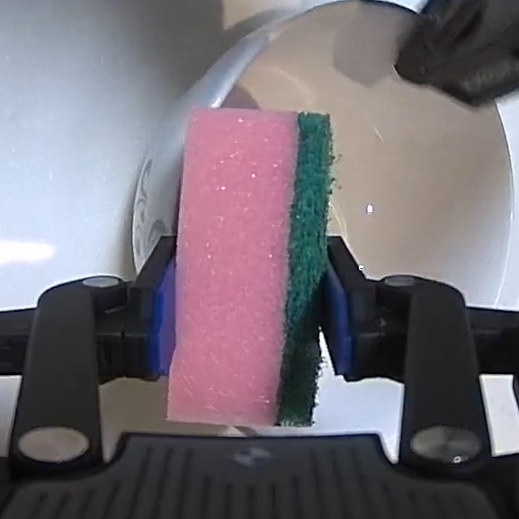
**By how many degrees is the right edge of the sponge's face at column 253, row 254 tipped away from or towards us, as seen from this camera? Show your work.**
Normal (right, down, forward): (-0.03, 0.01, -1.00)
Result: 2 degrees towards us.

